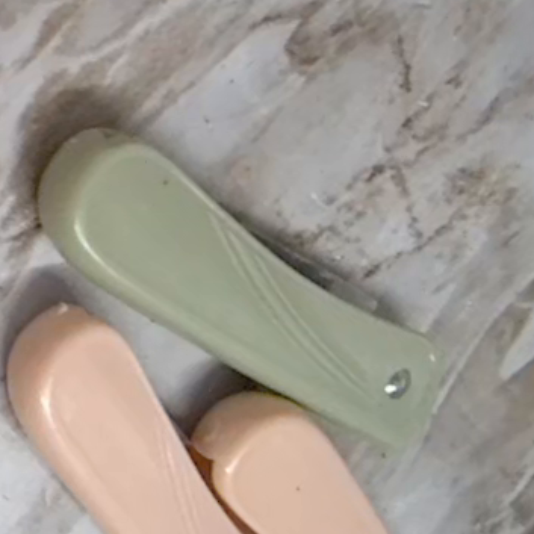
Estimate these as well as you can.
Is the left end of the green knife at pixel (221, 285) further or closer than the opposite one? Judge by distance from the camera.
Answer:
Closer.
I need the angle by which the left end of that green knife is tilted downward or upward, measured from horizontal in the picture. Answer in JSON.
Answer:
{"direction": "up", "degrees": 33}
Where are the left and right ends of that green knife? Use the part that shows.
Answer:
(44, 169) and (430, 424)
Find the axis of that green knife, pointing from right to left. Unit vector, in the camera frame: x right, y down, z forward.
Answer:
[-0.53, -0.39, -0.75]
